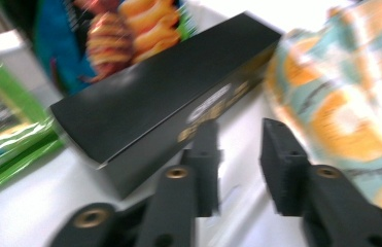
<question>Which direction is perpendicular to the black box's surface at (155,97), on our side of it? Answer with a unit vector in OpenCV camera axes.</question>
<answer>(0.09, -0.56, -0.82)</answer>
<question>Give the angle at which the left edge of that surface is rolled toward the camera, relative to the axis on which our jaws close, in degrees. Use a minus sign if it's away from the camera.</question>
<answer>11</answer>
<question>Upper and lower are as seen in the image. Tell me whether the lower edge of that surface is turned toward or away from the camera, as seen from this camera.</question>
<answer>toward the camera</answer>
